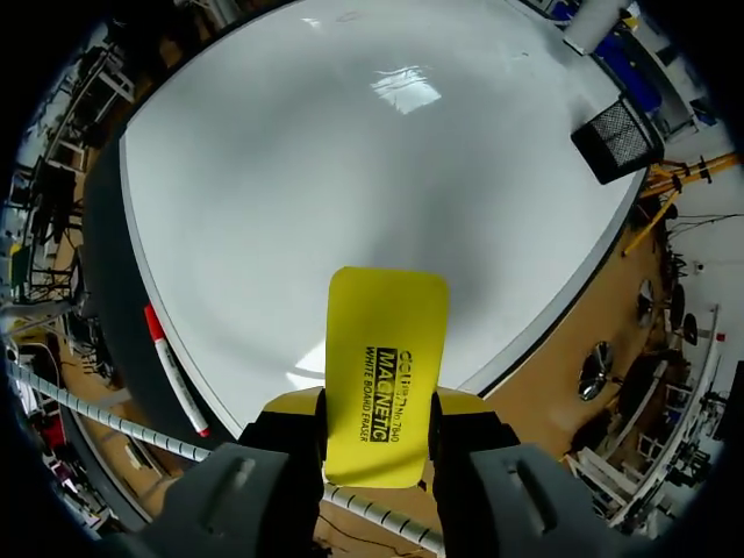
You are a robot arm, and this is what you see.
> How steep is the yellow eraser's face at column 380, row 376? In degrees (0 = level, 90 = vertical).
4 degrees
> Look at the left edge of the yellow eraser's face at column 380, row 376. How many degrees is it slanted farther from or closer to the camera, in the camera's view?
4 degrees closer
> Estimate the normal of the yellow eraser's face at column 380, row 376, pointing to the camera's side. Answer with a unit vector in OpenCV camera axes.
(0.03, -0.08, -1.00)
